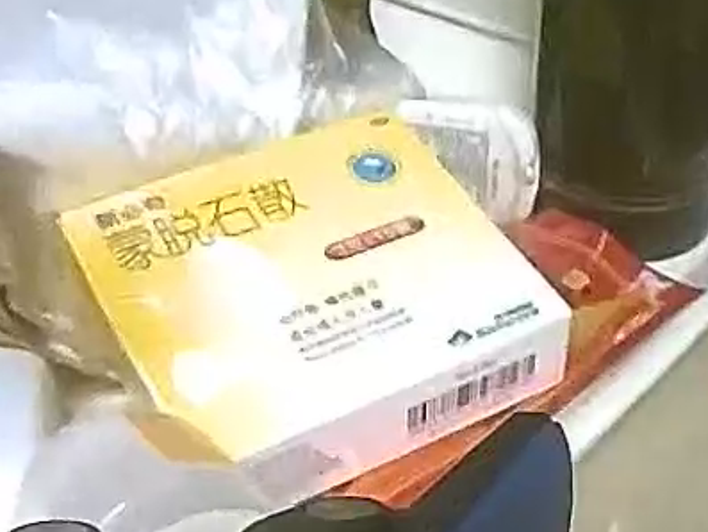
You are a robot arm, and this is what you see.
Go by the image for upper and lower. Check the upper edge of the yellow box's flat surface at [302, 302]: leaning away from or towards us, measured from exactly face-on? away
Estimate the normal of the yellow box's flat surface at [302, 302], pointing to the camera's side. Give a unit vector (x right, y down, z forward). (0.04, -0.70, -0.71)
